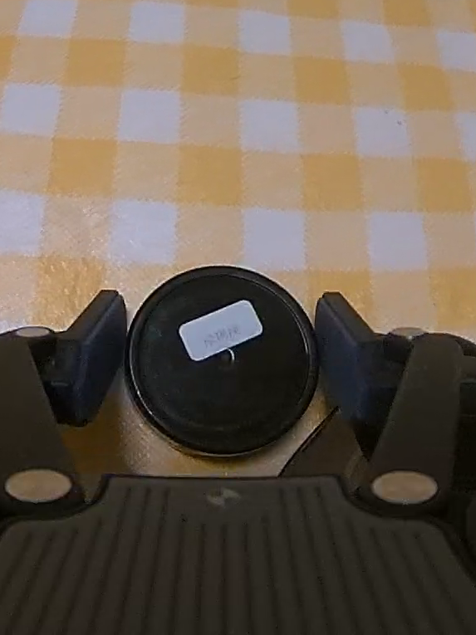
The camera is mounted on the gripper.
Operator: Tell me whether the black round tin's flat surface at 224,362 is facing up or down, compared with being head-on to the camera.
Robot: Up
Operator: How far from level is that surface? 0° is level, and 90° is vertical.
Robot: 0°
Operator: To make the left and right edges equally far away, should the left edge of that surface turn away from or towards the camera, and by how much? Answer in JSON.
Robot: {"turn": "away", "degrees": 7}
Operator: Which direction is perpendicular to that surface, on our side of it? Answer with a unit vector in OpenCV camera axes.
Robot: [0.14, -0.24, -0.96]
